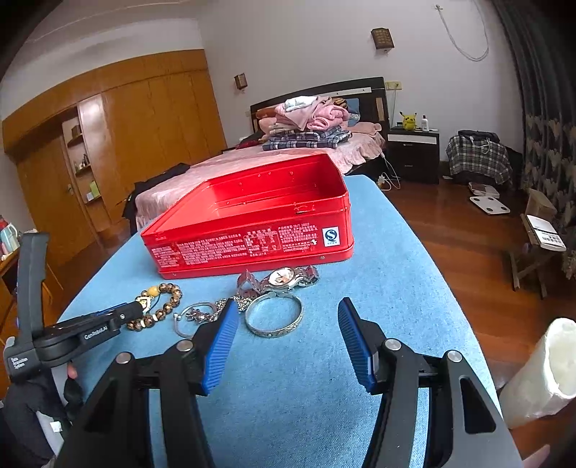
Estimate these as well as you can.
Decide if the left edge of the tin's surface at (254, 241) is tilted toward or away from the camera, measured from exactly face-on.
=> away
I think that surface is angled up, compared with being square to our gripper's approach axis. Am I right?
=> no
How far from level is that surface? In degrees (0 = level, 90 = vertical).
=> 89°
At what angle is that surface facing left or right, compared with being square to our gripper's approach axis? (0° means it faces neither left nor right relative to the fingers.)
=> left by 5°
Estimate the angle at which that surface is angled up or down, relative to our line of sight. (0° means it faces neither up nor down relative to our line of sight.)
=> down by 32°
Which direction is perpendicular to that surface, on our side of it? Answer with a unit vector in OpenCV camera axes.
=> [-0.08, 0.48, -0.87]
